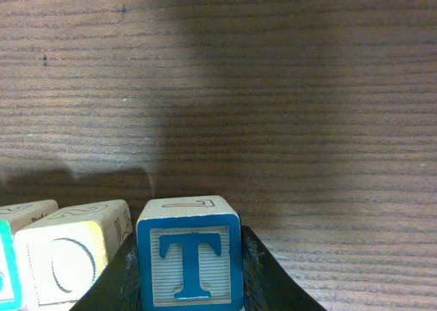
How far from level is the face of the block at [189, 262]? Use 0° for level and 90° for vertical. 5 degrees.
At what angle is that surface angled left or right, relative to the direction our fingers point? 0 degrees.
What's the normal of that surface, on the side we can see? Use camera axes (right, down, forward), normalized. (0.12, 0.01, -0.99)
